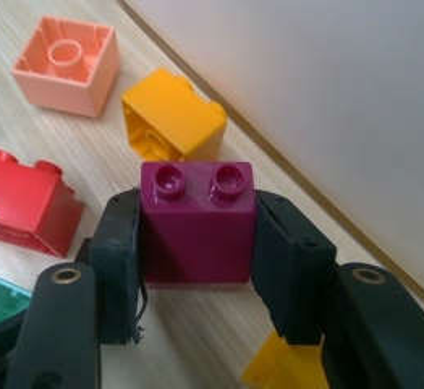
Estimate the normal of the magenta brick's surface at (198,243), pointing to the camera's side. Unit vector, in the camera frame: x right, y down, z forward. x=0.10, y=0.49, z=-0.87
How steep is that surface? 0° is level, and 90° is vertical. 53°
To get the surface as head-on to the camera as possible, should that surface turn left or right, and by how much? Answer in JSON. {"turn": "left", "degrees": 4}
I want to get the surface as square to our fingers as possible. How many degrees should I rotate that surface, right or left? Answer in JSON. {"turn": "right", "degrees": 1}
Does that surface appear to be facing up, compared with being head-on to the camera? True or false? false
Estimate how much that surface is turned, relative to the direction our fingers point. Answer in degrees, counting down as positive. 11
